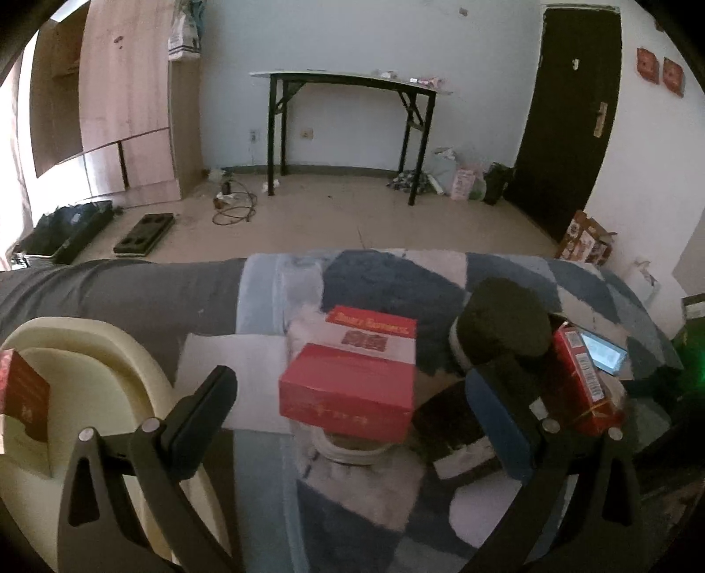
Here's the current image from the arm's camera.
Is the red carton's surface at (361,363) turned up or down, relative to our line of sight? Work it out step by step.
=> Normal (right, down, forward): [0.13, -0.92, -0.36]
Result: up
